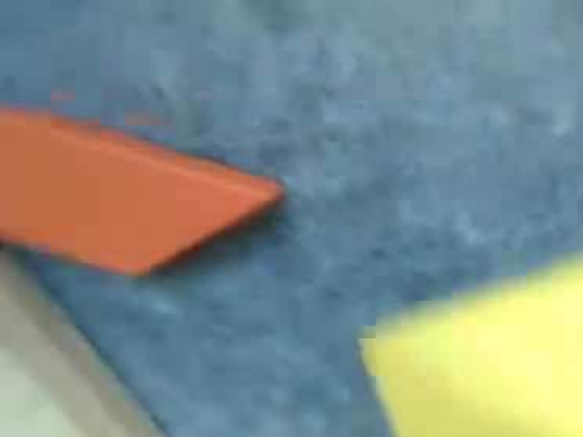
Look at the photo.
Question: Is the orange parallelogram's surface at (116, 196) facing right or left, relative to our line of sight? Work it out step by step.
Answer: Normal (right, down, forward): x=-0.29, y=0.25, z=-0.92
Result: Left.

